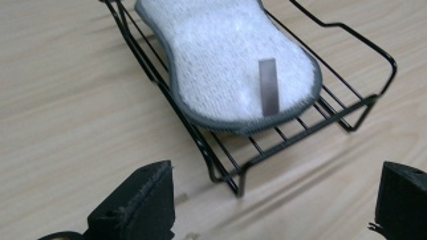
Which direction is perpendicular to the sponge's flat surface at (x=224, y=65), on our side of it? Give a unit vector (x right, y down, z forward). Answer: (-0.05, -0.56, -0.83)
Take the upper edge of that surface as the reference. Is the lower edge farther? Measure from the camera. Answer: no
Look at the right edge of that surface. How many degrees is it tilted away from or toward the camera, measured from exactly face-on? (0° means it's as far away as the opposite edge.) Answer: toward the camera by 1°
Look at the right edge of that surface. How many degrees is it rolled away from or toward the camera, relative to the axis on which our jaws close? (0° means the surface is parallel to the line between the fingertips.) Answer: away from the camera by 4°
